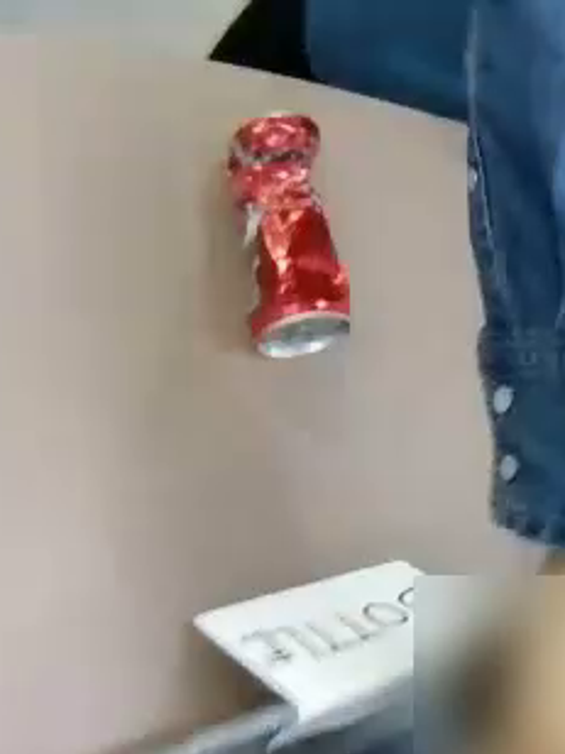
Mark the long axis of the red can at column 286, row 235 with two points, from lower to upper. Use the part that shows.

column 311, row 352 and column 264, row 117

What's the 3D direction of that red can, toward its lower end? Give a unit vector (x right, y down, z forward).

[0.23, 0.93, -0.27]

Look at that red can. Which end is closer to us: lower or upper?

lower

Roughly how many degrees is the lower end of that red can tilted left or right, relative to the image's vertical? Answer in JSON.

{"direction": "right", "degrees": 11}

